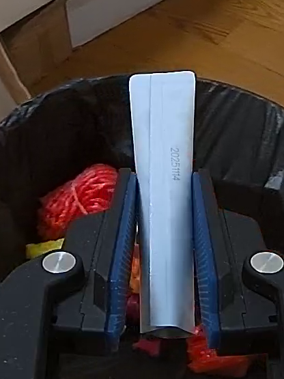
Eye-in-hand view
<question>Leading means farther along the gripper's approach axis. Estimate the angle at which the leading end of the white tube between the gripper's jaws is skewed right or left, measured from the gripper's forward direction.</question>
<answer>1 degree left</answer>
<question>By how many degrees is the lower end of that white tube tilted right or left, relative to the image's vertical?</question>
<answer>1 degree right</answer>
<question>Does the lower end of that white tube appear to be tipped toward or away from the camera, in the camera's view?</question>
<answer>Toward the camera</answer>
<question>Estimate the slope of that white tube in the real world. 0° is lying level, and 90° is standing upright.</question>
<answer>6 degrees</answer>
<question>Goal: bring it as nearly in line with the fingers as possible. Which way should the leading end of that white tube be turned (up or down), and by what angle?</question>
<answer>Turn it 34 degrees down</answer>
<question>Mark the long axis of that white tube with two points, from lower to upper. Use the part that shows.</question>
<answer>(168, 338) and (164, 71)</answer>
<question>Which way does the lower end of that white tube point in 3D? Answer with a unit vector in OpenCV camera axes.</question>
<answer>(-0.02, 0.90, -0.44)</answer>
